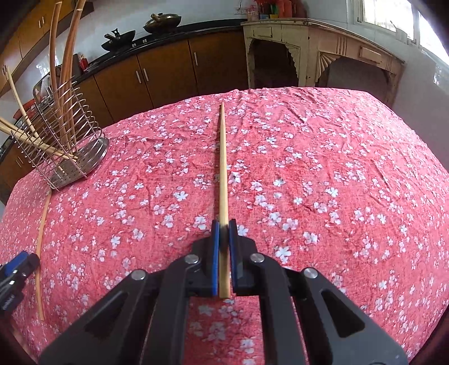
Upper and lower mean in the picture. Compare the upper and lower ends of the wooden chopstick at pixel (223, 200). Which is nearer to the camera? Lower.
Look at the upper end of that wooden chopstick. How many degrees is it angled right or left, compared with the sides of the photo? Left by 1 deg.
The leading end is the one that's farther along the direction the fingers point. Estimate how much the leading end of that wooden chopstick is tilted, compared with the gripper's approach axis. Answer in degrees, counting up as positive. 36
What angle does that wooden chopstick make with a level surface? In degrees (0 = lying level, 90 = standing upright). 0 deg.
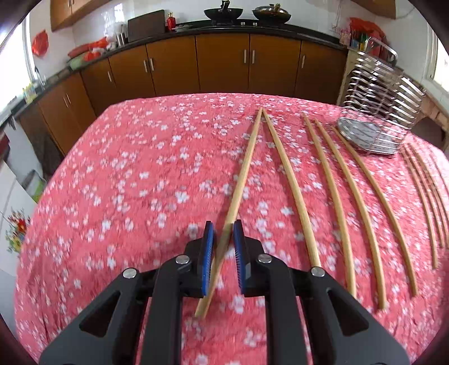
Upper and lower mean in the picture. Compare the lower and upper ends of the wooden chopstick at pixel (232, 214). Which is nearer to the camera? Lower.
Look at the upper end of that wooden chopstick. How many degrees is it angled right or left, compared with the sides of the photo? Right by 16 deg.
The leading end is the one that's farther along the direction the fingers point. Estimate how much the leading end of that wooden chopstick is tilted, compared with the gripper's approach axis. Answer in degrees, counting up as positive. 37
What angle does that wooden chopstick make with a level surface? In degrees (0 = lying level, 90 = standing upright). 0 deg.
